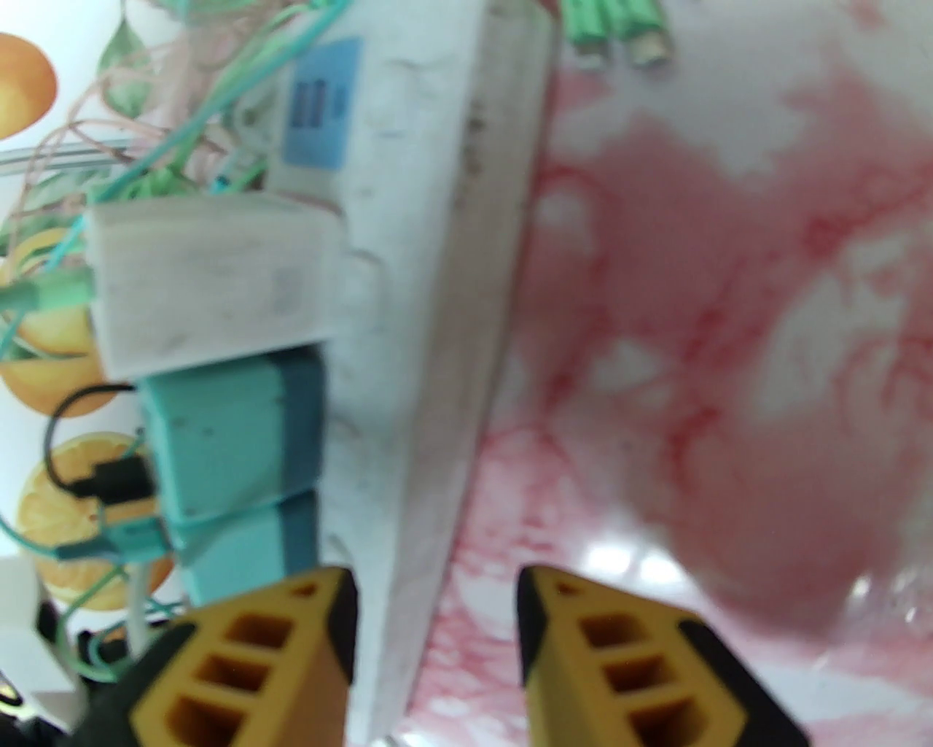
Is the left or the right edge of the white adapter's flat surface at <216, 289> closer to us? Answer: The left edge.
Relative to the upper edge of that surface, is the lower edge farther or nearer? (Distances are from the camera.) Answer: Farther.
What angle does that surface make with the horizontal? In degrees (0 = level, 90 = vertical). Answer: 89 degrees.
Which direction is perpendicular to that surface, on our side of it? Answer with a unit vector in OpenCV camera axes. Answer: [0.71, 0.35, -0.61]
